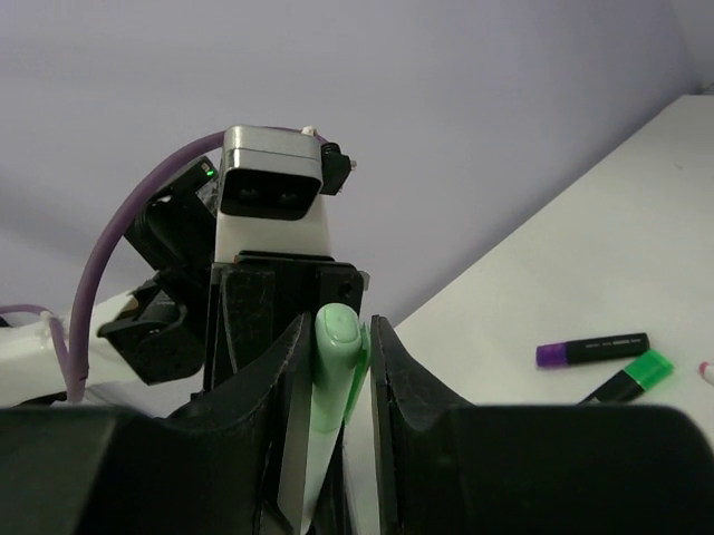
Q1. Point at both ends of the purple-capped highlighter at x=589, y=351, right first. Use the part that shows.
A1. x=649, y=343 and x=535, y=358

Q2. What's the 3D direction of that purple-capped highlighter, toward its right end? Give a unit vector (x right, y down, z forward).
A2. [0.73, -0.25, -0.63]

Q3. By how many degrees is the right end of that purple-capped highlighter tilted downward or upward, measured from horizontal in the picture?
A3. 7 degrees up

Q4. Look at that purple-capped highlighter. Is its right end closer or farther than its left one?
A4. Closer

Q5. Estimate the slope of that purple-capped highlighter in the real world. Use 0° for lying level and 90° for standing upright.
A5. 3 degrees

